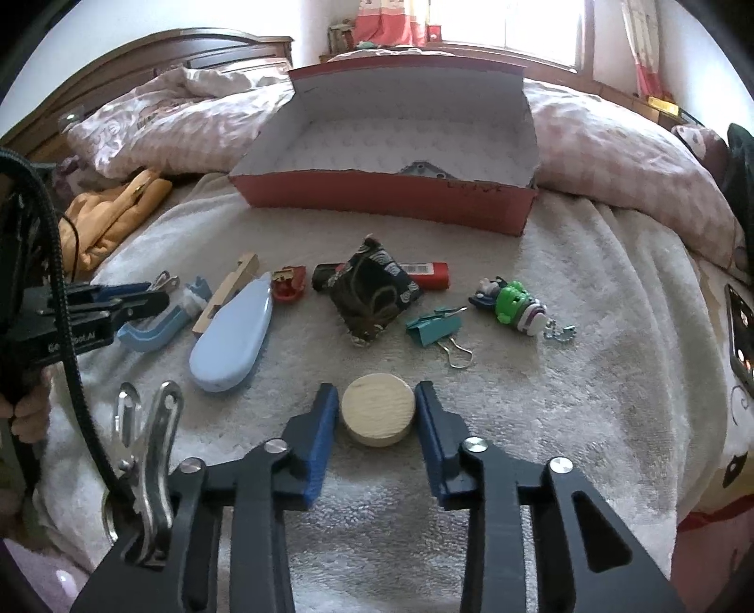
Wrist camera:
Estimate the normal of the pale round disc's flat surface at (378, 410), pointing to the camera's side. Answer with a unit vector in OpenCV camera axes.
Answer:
(-0.06, -0.67, -0.74)
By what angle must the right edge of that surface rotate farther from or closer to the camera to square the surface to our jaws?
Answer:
turn it 4° farther from the camera
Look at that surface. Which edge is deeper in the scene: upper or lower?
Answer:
the upper edge
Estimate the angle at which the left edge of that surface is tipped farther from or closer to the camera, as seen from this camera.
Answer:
3° farther from the camera
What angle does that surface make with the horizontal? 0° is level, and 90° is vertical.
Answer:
2°
